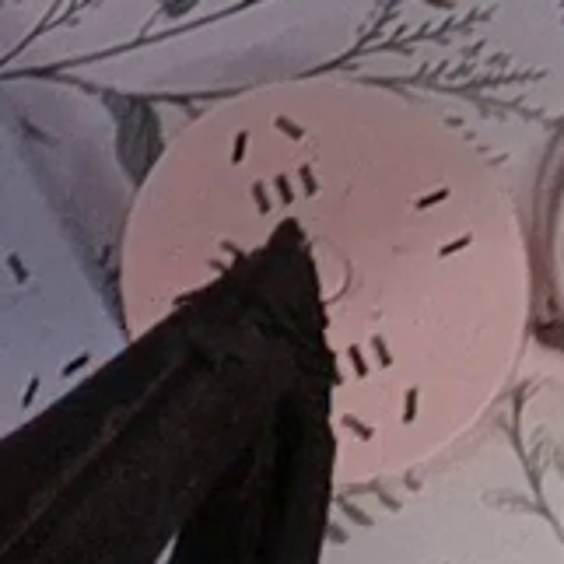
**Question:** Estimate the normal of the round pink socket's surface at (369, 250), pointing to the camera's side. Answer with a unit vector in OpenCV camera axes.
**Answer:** [-0.22, -0.18, -0.96]

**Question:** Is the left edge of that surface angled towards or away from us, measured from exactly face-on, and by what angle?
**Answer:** 9° away.

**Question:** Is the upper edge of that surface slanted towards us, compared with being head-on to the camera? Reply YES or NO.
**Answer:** NO

